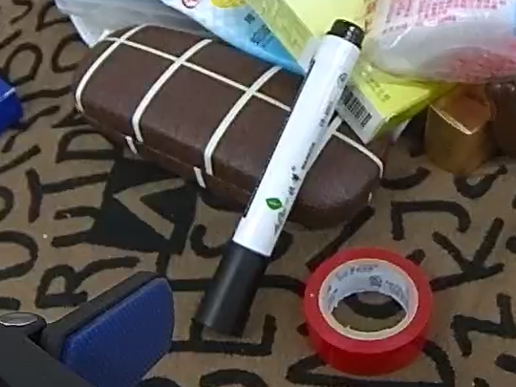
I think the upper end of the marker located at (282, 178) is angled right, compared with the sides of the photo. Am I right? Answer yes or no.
Yes
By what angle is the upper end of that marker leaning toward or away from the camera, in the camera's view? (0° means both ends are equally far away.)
Away by 4°
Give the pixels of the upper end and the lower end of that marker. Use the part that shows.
(353, 23) and (213, 334)
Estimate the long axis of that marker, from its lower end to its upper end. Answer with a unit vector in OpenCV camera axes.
(0.41, -0.91, 0.03)
